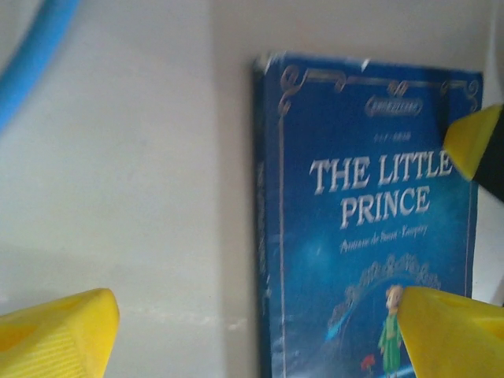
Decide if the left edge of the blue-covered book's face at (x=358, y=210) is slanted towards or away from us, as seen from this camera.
Towards us
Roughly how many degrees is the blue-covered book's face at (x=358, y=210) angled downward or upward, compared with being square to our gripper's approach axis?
Upward by 17°
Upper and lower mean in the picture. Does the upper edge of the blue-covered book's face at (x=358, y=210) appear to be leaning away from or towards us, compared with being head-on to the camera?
Towards us
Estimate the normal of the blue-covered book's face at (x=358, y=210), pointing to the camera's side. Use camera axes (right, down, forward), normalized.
(0.41, 0.15, -0.90)
